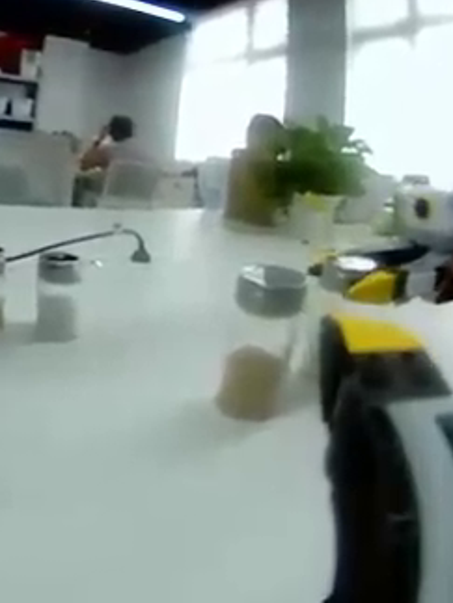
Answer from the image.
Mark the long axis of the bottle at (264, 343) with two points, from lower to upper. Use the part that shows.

(243, 419) and (281, 266)

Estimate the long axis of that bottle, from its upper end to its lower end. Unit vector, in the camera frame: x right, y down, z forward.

(-0.15, 0.92, 0.36)

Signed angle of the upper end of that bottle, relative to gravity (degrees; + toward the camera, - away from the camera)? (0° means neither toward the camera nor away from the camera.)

1

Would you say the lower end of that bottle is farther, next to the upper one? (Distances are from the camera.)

Yes.

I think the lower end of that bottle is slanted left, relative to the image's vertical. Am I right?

Yes.

